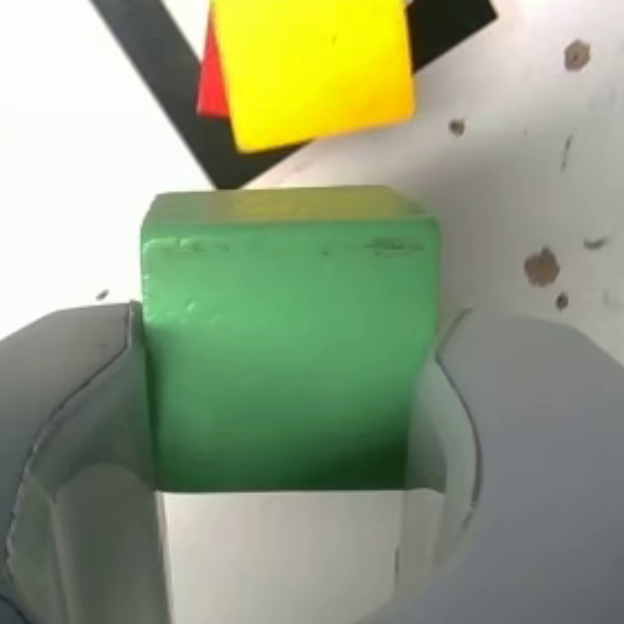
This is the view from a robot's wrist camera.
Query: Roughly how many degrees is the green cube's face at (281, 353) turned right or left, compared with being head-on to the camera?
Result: 2 degrees left
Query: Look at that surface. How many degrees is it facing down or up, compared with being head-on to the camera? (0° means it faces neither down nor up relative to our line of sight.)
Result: 13 degrees down
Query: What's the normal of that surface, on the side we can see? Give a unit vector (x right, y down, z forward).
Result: [0.00, 0.17, -0.98]
